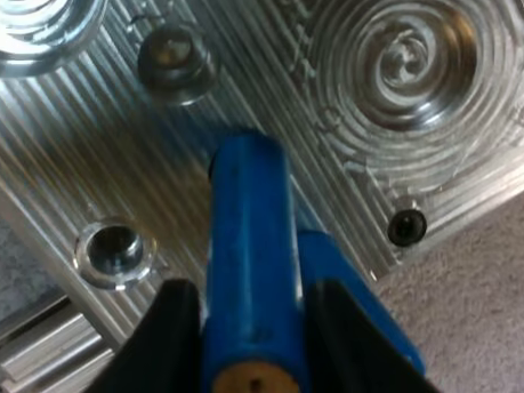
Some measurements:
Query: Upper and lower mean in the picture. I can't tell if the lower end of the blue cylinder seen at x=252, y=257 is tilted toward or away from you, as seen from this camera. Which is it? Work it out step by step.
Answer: Ends: lower x=253, y=390; upper x=251, y=134
Axis, upper to lower (right, down, forward): x=0.02, y=0.47, z=-0.88
Result: Toward
